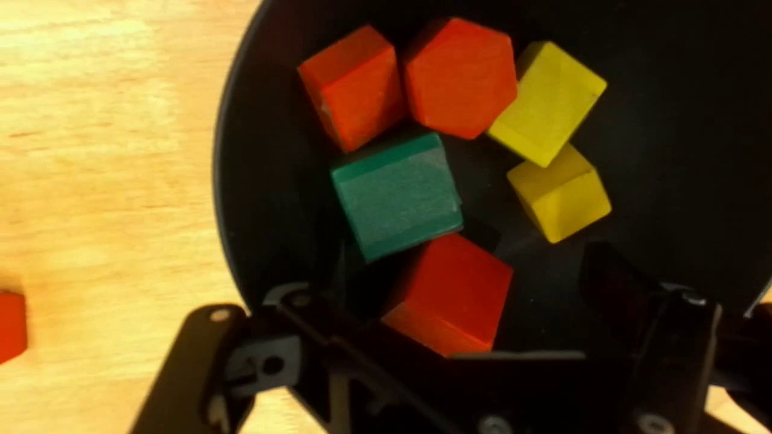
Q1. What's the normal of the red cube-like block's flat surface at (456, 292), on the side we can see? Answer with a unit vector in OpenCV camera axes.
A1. (0.37, -0.46, -0.81)

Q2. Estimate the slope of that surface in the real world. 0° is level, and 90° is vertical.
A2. 51 deg

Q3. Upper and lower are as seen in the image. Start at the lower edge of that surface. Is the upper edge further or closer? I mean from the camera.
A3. further

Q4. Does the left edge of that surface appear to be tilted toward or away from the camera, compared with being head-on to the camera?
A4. toward

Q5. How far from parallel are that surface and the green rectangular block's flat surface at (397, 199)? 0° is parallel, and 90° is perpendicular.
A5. 50 deg

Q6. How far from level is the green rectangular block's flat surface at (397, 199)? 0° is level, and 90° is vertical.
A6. 5 deg

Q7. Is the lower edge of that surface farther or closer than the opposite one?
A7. farther

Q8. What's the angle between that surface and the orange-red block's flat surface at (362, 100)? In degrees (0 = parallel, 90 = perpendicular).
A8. 28 deg

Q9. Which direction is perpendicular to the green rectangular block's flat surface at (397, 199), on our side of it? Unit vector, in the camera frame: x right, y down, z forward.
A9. (0.13, 0.35, -0.93)

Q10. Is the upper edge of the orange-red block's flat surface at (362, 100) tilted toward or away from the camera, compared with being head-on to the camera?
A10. toward

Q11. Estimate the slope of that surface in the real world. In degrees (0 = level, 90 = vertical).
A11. 33 deg

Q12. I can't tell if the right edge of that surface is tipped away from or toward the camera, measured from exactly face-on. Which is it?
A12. away

